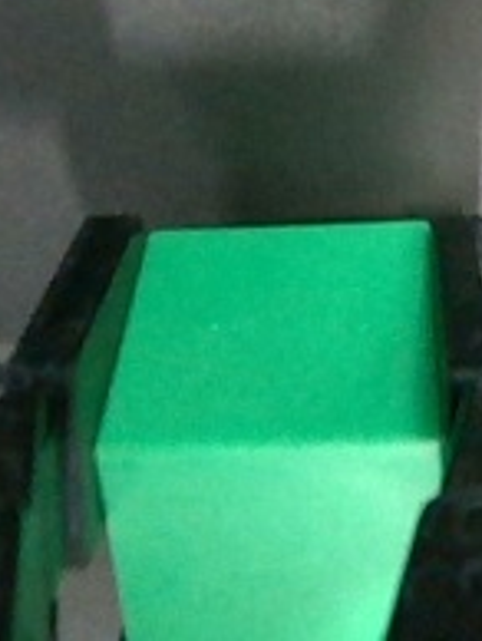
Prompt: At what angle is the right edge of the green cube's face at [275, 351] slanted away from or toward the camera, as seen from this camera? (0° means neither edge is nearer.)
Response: Toward the camera by 8 degrees

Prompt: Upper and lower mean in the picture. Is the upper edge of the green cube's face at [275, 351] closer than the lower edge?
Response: No

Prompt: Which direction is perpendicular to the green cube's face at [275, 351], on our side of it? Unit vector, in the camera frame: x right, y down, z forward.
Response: [-0.11, -0.73, -0.68]

